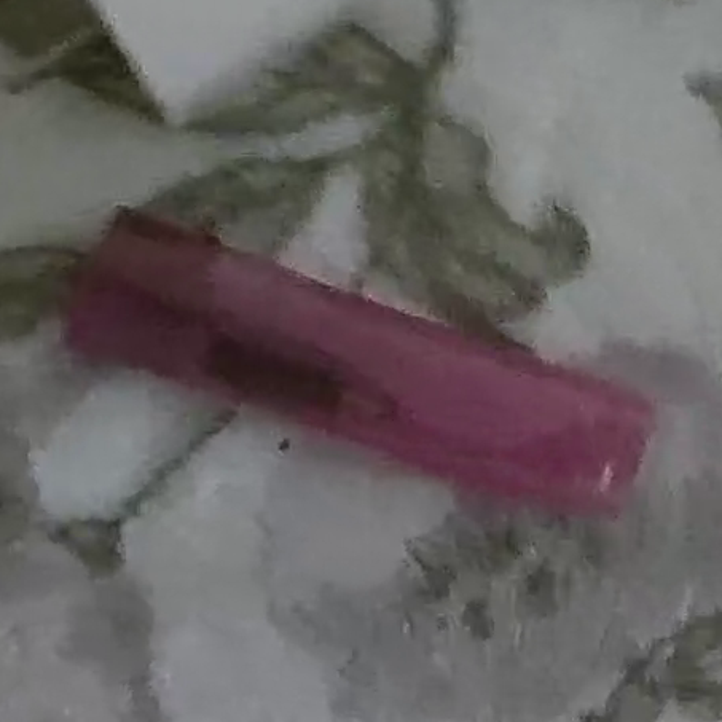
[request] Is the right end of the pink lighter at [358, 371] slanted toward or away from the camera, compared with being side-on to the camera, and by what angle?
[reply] Away from the camera by 12 degrees
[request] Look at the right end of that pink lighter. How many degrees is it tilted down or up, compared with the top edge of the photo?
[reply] Down by 21 degrees
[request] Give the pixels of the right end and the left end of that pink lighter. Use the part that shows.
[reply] [638, 468] and [83, 260]
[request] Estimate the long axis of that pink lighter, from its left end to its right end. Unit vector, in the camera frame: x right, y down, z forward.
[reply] x=0.92, y=0.35, z=0.20
